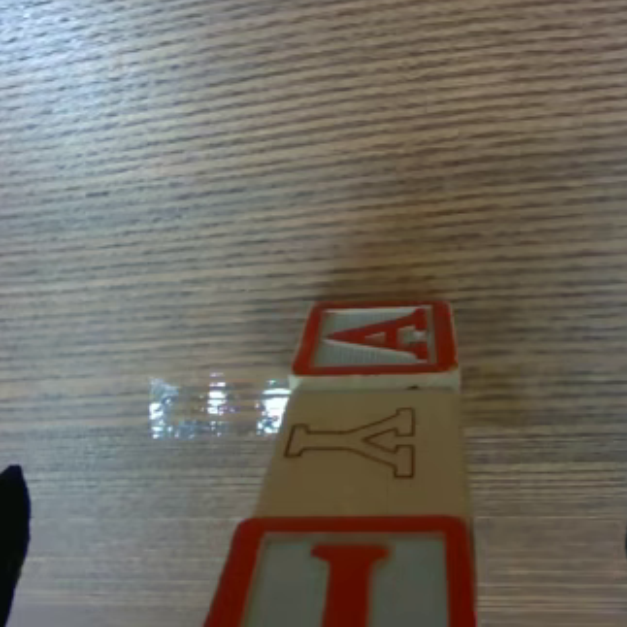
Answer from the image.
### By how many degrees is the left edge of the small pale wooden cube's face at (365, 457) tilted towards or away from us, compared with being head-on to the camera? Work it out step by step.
Normal (right, down, forward): (-0.10, -0.87, -0.49)
Result: 5 degrees away from us

